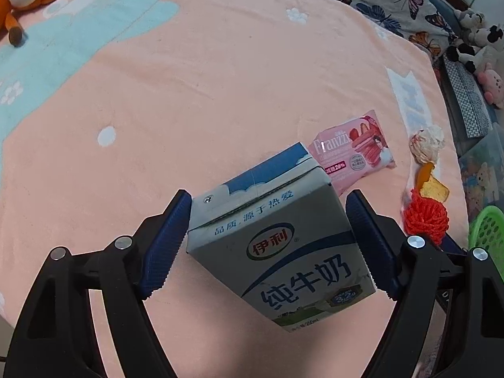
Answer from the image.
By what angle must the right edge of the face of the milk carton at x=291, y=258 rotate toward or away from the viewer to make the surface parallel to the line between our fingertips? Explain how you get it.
Normal (right, down, forward): [0.03, 0.48, -0.88]
Line between the fingertips: [1.00, 0.01, -0.05]
Result: turn it 4 degrees toward the viewer
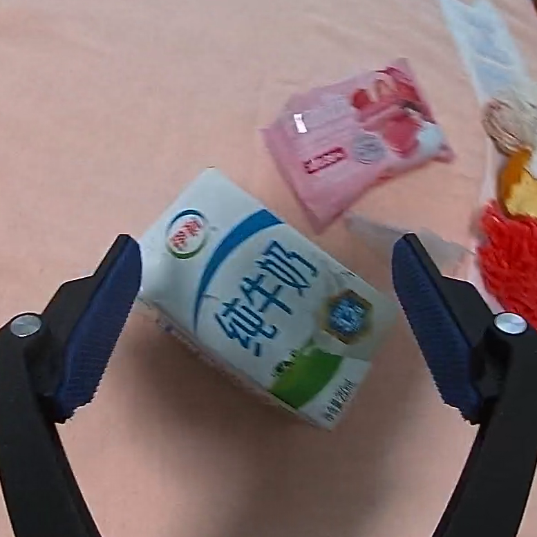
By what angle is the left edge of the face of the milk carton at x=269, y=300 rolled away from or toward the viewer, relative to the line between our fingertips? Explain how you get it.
Normal (right, down, forward): [0.27, -0.25, -0.93]
Line between the fingertips: [1.00, 0.00, 0.03]
Result: 14 degrees toward
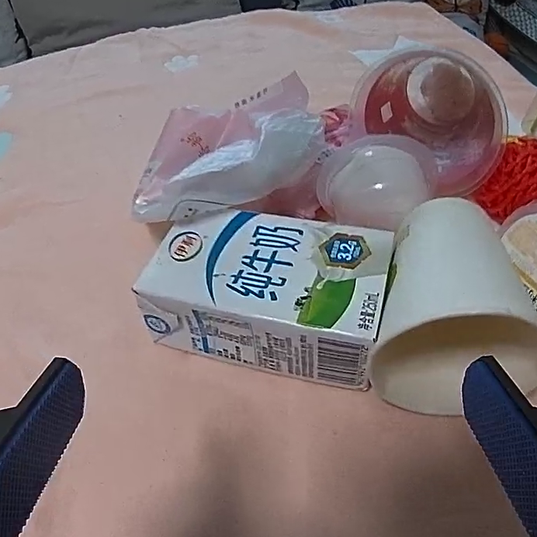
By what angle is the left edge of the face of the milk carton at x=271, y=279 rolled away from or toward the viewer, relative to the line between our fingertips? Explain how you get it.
Normal (right, down, forward): [-0.07, -0.70, -0.71]
Line between the fingertips: [1.00, 0.01, 0.01]
Result: 5 degrees away
